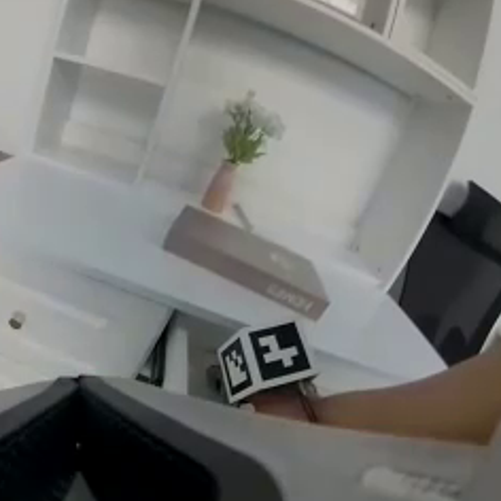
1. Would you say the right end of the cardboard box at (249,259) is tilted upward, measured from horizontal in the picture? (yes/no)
no
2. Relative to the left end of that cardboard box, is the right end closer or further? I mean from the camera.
further
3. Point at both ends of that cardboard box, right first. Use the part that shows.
(331,298) and (172,224)
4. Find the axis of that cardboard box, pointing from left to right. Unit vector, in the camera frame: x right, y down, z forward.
x=0.89, y=0.42, z=0.16
